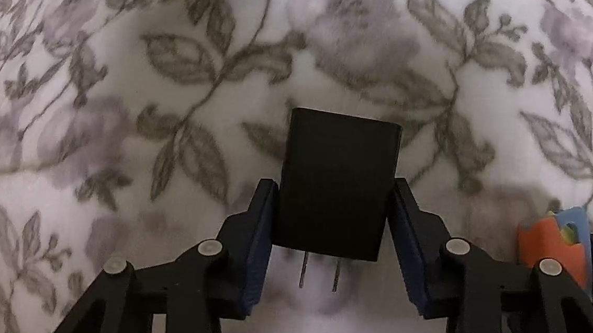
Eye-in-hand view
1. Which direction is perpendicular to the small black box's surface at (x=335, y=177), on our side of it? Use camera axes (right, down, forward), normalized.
x=-0.11, y=-0.13, z=-0.99
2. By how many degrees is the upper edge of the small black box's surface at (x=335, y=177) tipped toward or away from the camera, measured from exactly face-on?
5° away from the camera.
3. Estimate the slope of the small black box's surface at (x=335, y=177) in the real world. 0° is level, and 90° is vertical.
4°.
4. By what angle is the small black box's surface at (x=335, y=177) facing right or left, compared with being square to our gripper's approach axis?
2° left.
